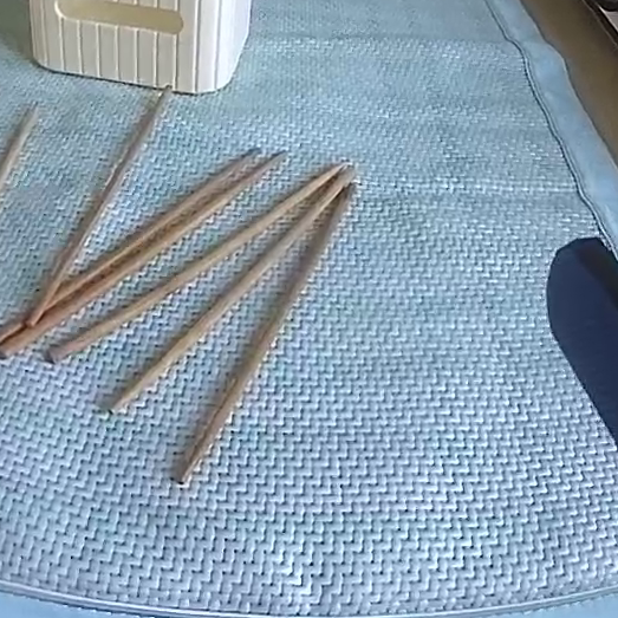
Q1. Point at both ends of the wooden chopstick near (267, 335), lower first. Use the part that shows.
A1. (178, 481) and (351, 183)

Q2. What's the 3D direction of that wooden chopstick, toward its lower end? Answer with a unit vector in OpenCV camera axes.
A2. [-0.34, 0.67, -0.66]

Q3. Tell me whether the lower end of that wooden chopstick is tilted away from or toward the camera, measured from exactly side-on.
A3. Toward

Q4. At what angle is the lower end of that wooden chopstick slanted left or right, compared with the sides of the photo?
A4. Left by 30°

